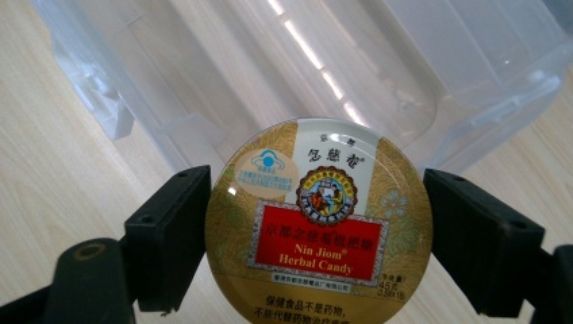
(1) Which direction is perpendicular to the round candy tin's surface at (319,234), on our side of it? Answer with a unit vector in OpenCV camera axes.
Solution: [-0.01, 0.03, -1.00]
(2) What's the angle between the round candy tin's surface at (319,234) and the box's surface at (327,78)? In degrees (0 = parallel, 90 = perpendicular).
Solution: 3 deg
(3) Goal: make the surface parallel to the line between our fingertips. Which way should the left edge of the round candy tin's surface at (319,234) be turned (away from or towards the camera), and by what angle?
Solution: turn it 1 deg towards the camera
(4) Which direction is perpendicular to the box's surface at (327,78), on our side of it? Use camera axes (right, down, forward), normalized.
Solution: [0.03, -0.01, -1.00]
